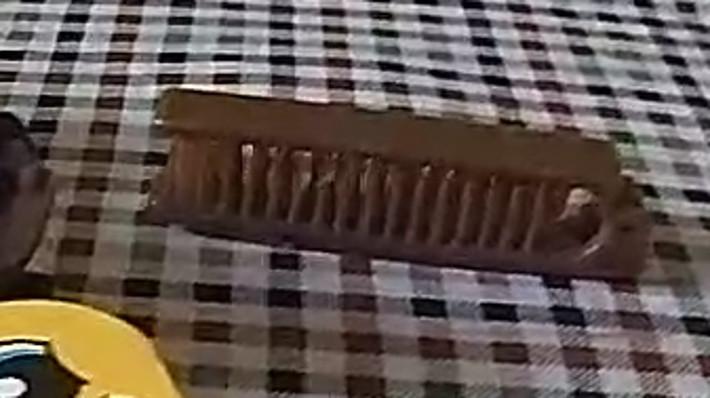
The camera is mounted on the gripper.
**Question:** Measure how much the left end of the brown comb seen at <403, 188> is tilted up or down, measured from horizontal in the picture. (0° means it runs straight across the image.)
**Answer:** 7 degrees up

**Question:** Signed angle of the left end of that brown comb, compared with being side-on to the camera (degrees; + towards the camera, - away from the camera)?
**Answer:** 4

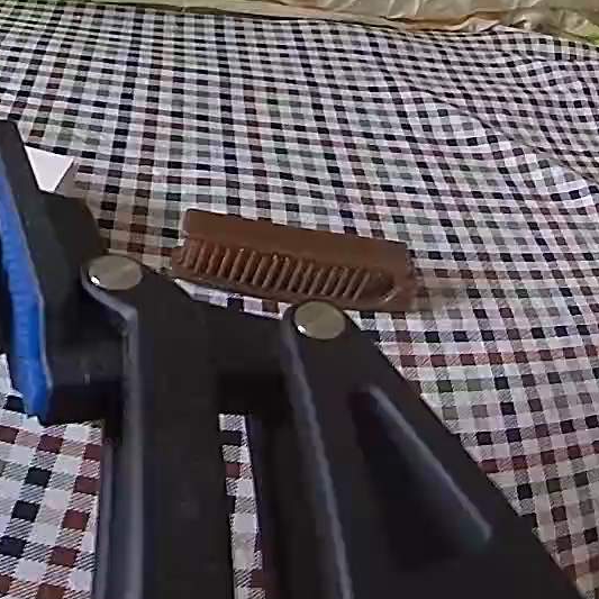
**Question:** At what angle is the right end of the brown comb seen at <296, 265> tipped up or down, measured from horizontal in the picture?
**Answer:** 8 degrees down

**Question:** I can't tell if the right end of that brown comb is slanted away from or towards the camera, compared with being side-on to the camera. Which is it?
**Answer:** away from the camera

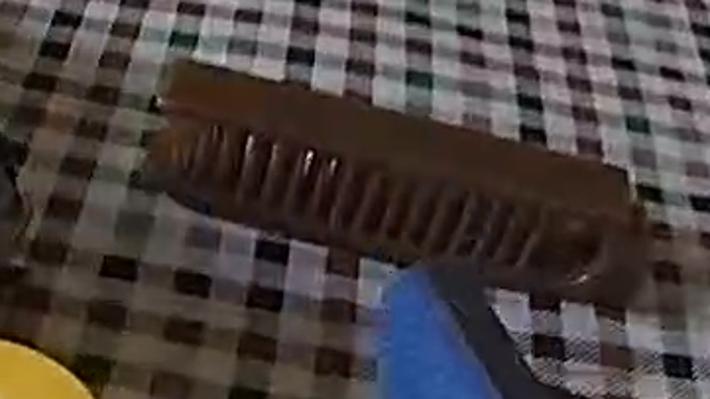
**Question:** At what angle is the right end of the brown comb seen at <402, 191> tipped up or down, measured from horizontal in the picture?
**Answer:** 14 degrees down

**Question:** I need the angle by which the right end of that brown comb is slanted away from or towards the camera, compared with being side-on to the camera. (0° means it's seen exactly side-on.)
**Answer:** 4 degrees away from the camera

